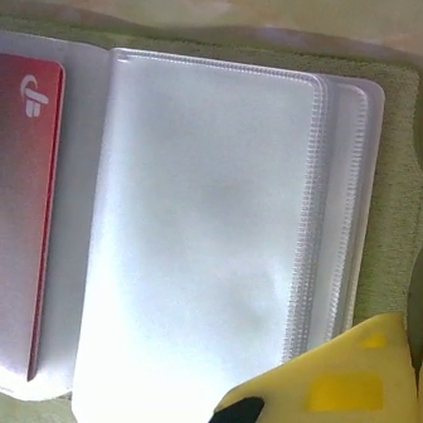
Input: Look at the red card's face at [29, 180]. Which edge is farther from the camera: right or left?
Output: left
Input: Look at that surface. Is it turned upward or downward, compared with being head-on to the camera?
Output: down
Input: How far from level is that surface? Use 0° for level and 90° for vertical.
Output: 1°
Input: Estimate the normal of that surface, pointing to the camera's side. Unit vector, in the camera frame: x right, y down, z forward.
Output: (-0.61, 0.15, -0.78)
